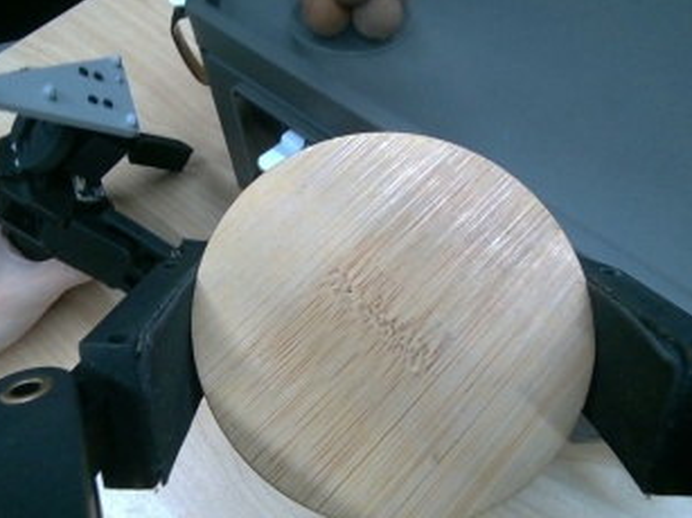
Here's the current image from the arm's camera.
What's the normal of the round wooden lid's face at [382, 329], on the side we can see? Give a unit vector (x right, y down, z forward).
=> (0.02, -0.18, -0.98)
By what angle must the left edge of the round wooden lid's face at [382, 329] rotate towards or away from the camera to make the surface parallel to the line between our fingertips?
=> 0°
